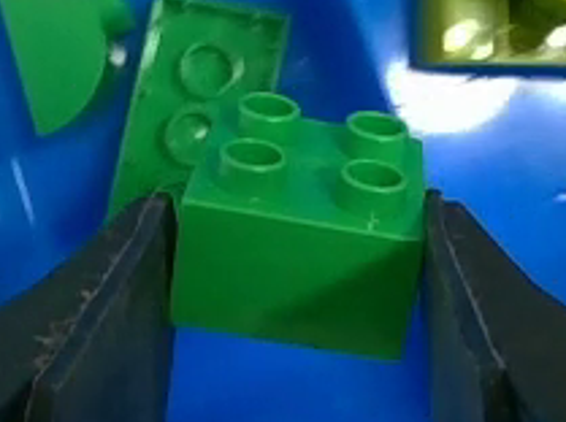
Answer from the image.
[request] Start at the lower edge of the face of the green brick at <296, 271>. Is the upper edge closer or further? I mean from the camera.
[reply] Closer.
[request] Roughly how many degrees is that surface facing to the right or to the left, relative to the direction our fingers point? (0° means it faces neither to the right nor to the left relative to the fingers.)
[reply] Left by 5 degrees.
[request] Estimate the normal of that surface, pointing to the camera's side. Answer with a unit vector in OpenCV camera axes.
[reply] (-0.12, 0.52, -0.84)
